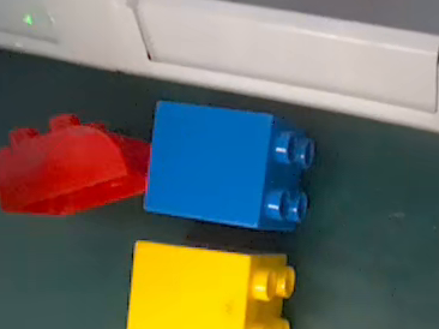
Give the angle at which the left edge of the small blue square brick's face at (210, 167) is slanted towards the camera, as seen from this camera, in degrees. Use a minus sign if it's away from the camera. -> -24
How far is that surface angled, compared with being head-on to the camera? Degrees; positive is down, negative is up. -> -7
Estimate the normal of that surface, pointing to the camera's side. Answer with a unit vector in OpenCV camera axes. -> (-0.40, -0.11, -0.91)
